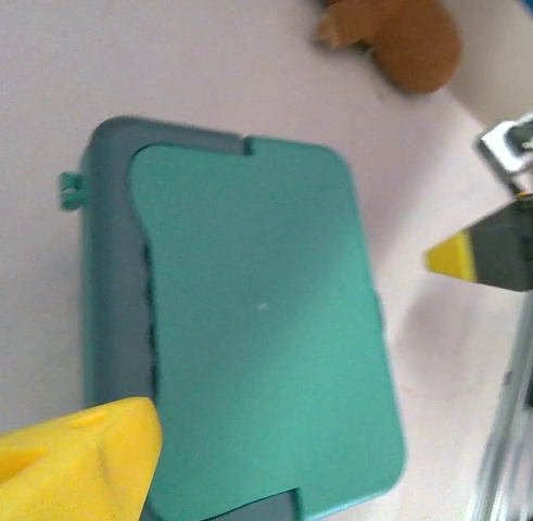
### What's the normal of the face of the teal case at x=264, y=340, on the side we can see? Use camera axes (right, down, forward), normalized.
[0.37, -0.32, -0.88]

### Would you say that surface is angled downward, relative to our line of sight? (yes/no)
No

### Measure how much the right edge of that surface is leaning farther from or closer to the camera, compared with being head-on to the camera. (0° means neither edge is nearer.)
21° farther

